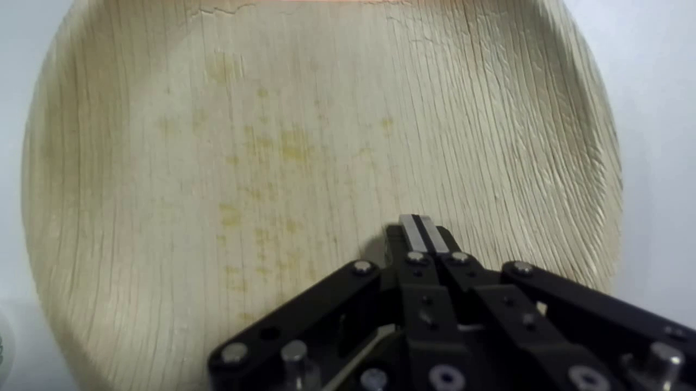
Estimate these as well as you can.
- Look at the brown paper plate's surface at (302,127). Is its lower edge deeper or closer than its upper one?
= closer
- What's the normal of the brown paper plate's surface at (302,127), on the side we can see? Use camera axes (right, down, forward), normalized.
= (-0.03, -0.08, -1.00)
